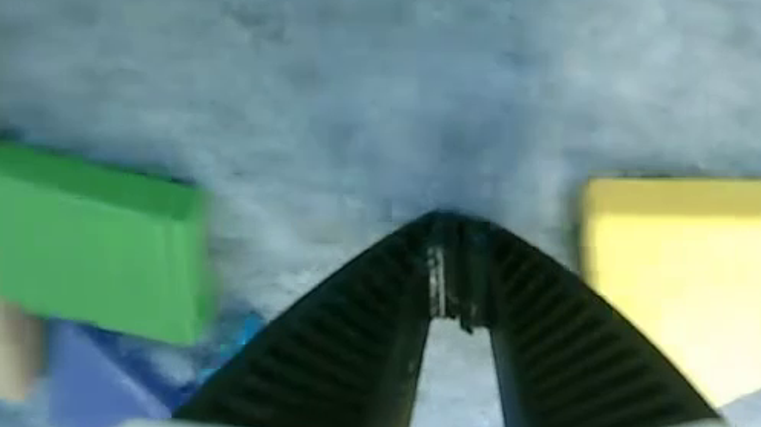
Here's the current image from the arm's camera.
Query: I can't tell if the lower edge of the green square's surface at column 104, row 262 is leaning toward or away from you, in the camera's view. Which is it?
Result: Away from me.
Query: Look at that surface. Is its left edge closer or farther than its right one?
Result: Farther.
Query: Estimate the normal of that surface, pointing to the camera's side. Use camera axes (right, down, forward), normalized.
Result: x=-0.24, y=0.69, z=-0.68
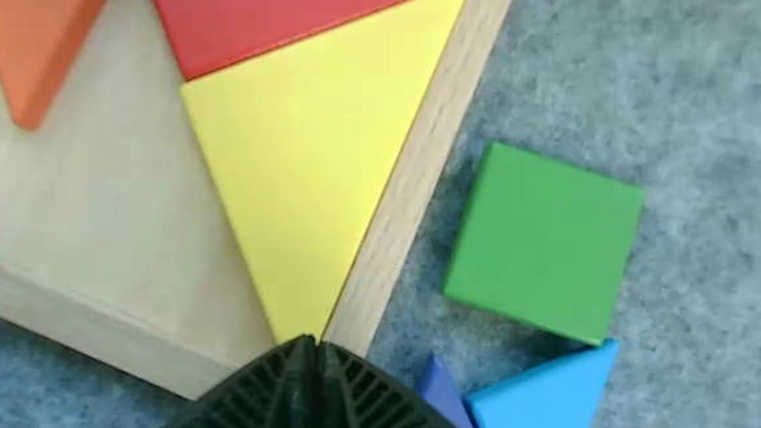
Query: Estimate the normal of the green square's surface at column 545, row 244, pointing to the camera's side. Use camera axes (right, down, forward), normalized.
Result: x=0.06, y=-0.15, z=-0.99
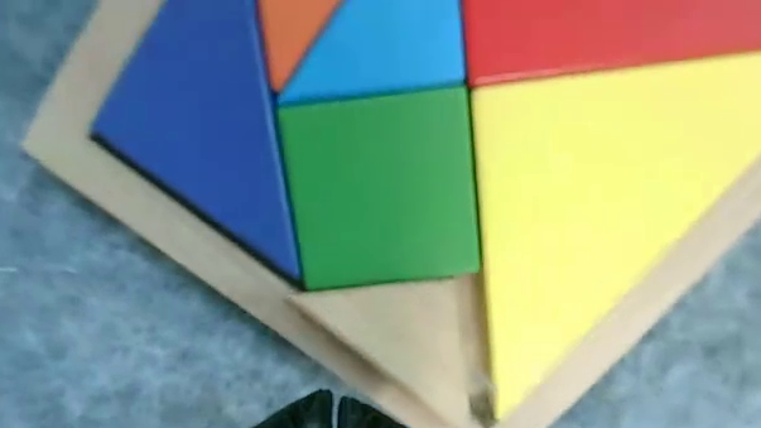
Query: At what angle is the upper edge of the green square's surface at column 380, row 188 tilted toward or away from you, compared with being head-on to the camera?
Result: 7 deg toward me.
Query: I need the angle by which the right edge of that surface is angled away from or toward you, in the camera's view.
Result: 0 deg.
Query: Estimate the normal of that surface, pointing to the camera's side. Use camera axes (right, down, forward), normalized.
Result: x=0.00, y=0.17, z=-0.99
